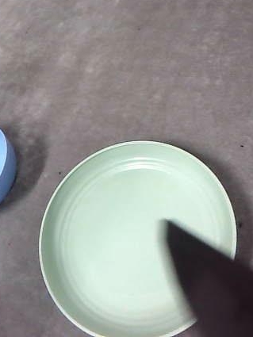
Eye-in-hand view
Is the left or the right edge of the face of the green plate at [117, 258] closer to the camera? right
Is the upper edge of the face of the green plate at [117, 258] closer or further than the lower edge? further
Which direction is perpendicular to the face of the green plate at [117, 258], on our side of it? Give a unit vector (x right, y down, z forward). [-0.25, -0.40, -0.88]
